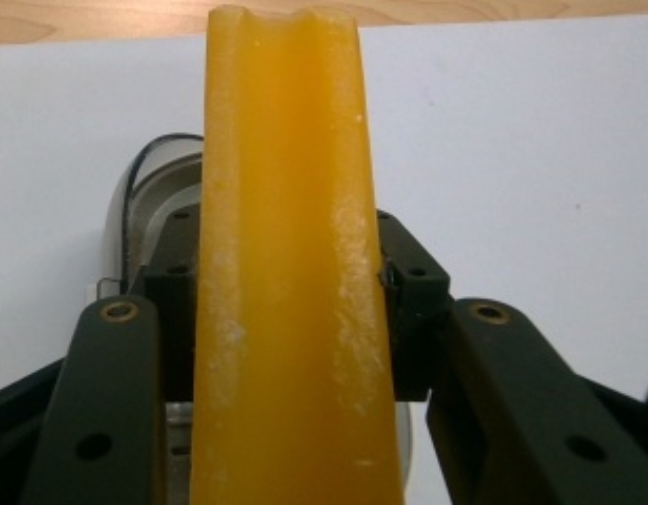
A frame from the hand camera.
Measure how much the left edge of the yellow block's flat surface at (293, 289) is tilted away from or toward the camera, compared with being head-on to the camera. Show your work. Normal (right, down, forward): x=0.17, y=-0.30, z=-0.94
Result: 6 degrees toward.
